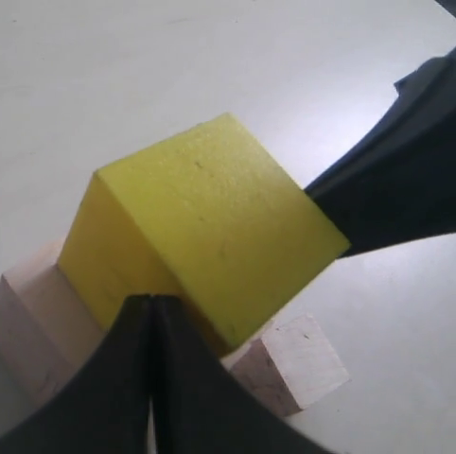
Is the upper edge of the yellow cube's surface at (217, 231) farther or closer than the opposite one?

Farther.

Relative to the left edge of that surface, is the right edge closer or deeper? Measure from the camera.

Deeper.

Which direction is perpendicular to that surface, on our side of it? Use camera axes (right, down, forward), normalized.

(0.39, -0.45, -0.80)

